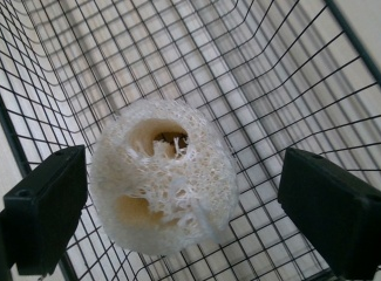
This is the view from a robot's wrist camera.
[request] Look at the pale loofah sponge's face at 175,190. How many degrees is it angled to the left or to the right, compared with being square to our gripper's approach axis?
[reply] 19° to the left
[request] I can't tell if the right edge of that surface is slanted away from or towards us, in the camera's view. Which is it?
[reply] Towards us
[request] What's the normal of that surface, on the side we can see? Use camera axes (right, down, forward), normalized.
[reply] [-0.17, -0.13, -0.98]
